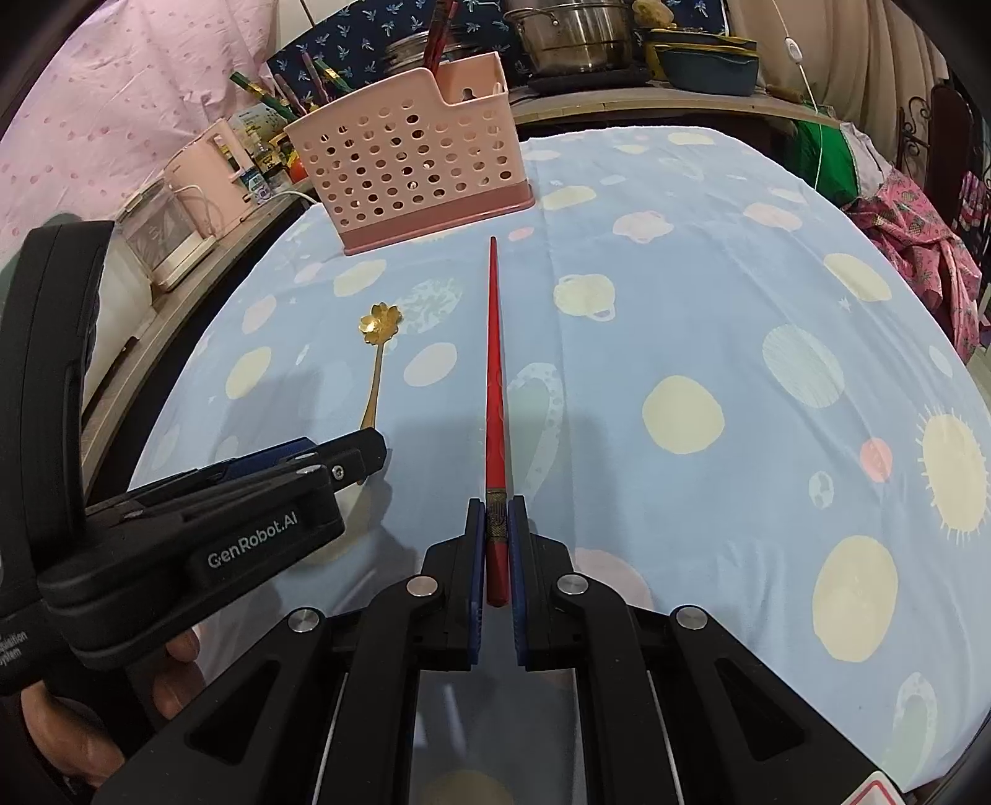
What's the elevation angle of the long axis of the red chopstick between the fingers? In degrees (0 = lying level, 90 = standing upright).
5°
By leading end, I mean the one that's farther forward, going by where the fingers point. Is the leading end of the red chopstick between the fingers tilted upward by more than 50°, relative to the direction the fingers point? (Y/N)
N
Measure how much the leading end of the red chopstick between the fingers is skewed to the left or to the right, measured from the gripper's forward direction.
To the left by 1°
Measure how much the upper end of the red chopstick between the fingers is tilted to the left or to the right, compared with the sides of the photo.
To the left by 1°
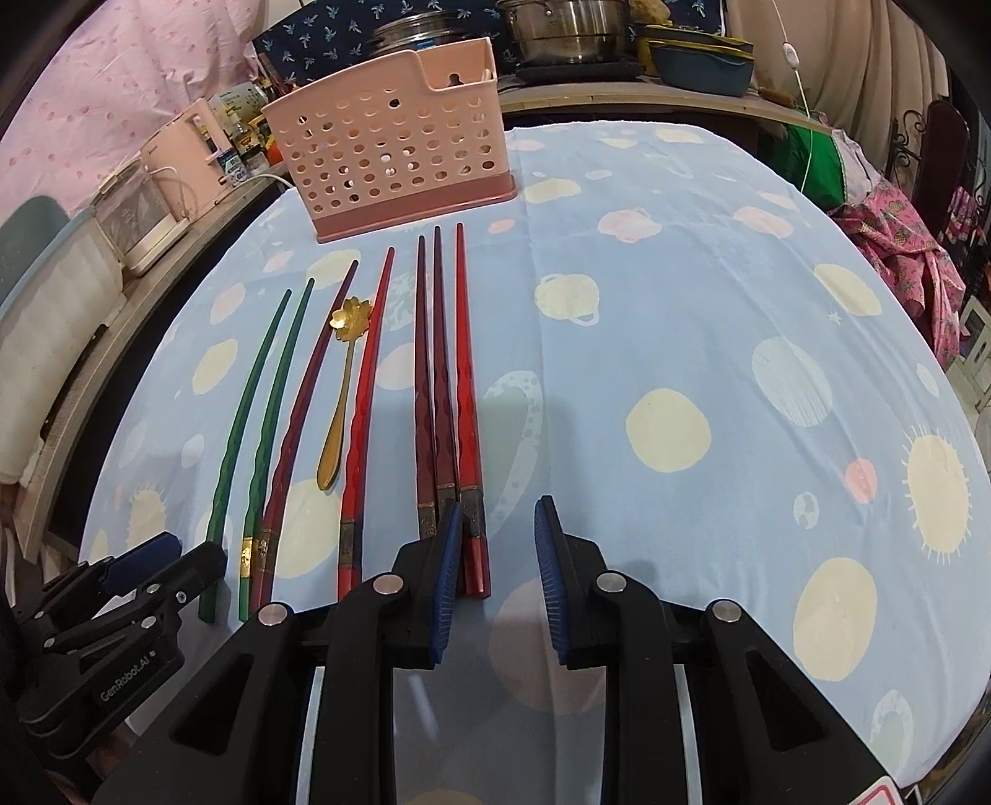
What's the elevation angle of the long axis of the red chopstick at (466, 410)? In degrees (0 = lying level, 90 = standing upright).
1°
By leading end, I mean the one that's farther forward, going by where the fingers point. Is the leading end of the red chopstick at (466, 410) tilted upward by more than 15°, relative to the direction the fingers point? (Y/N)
Y
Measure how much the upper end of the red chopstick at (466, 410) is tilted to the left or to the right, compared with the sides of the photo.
To the left by 3°
